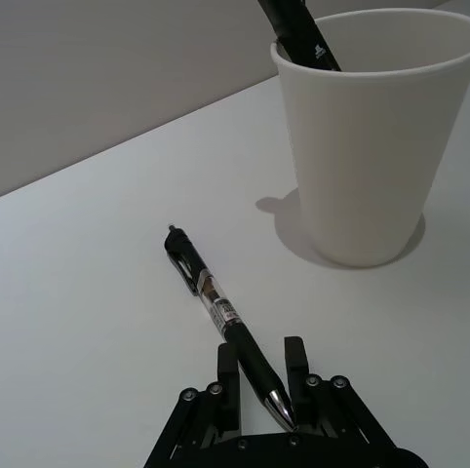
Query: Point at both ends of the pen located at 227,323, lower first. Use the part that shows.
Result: 295,428 and 166,227
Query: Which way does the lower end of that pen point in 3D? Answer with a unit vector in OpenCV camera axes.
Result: x=0.45, y=0.53, z=-0.72
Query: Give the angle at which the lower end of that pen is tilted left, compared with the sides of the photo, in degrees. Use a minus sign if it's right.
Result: -33
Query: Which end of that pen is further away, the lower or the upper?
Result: upper
